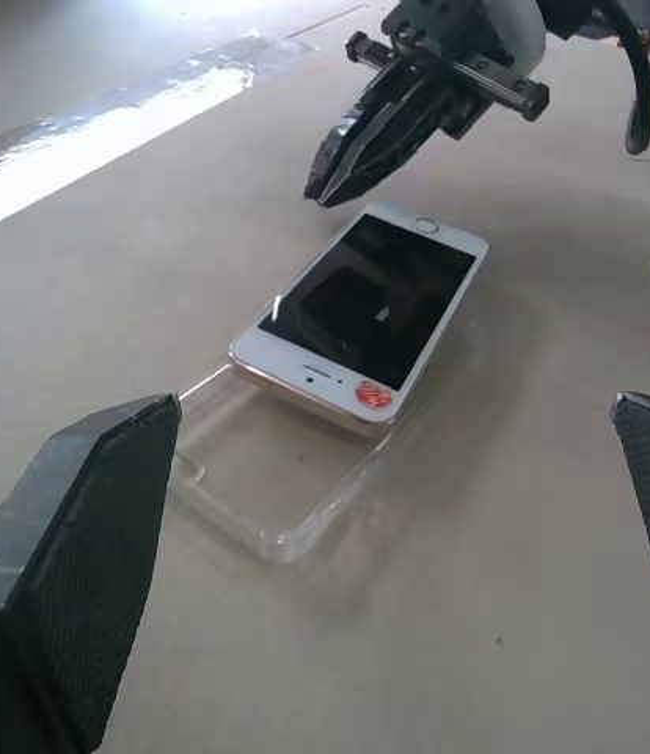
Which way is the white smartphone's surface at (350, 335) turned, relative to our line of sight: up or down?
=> Up.
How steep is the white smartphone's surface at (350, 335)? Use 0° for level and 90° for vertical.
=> 5°.
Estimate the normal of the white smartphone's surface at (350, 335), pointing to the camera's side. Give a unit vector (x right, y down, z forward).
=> (0.07, -0.65, -0.76)
